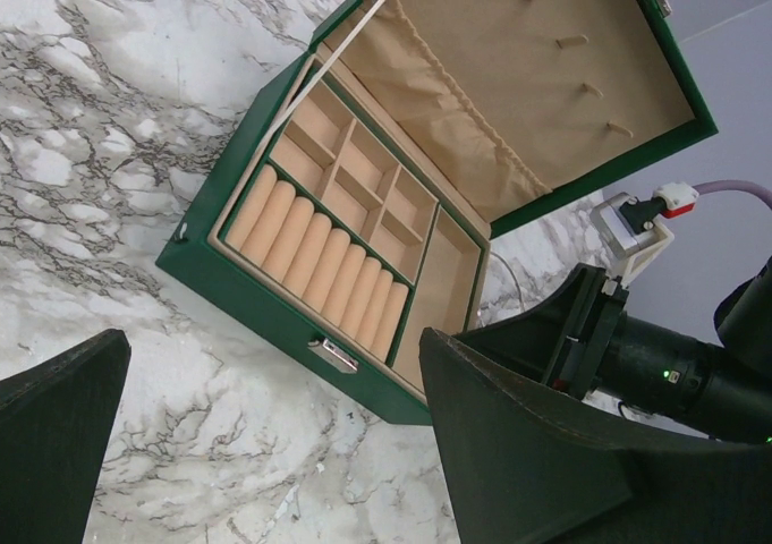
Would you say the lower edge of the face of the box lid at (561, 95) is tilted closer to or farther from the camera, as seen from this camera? farther
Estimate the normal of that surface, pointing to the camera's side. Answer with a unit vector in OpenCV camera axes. x=-0.15, y=0.71, z=-0.68
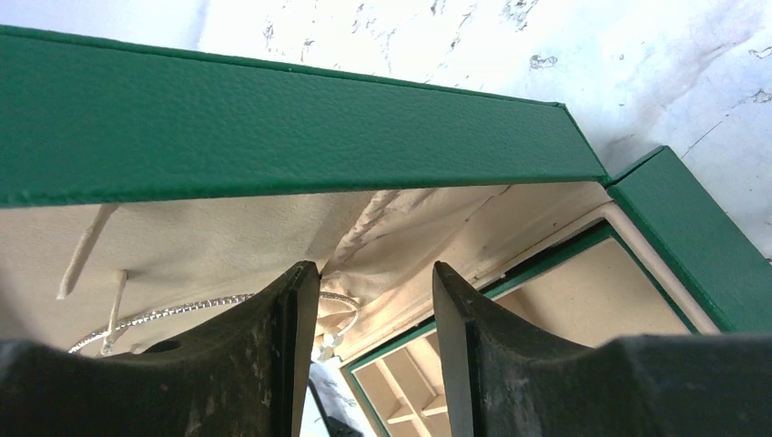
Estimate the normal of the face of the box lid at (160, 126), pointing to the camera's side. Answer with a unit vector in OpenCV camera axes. x=0.46, y=-0.49, z=-0.74
